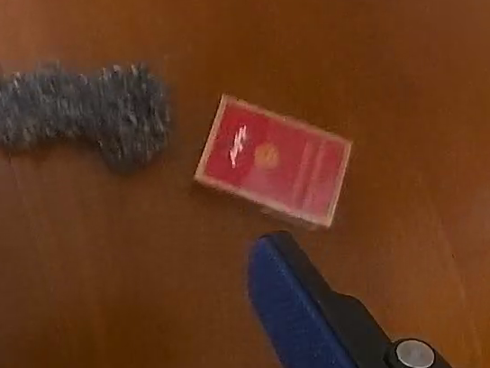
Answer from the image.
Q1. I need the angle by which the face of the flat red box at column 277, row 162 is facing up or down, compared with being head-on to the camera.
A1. 15 deg up

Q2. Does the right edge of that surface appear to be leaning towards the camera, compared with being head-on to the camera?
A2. no

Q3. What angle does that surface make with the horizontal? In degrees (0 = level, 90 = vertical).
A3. 2 deg

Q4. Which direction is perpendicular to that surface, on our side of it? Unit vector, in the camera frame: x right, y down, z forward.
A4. x=0.20, y=-0.21, z=-0.96

